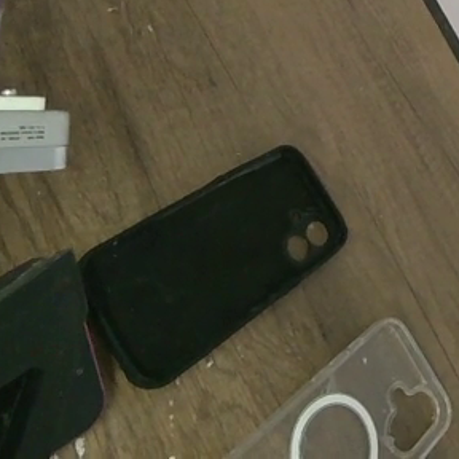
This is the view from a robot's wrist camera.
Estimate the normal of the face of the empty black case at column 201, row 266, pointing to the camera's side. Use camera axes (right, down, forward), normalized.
[0.40, -0.25, -0.88]

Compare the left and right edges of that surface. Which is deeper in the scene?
Right

